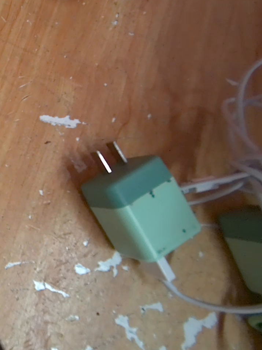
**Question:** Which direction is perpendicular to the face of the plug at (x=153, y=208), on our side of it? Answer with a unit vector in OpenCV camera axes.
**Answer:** [0.68, -0.08, -0.73]

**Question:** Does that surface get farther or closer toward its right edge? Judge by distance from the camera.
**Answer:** Farther

